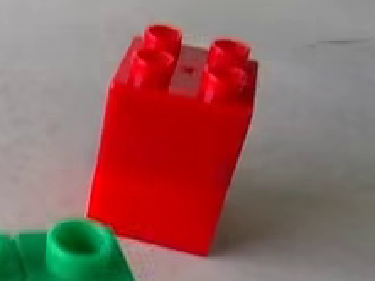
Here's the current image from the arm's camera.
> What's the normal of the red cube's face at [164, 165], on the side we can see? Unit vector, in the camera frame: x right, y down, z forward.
(-0.10, 0.36, -0.93)
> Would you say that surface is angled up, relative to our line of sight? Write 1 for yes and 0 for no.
0
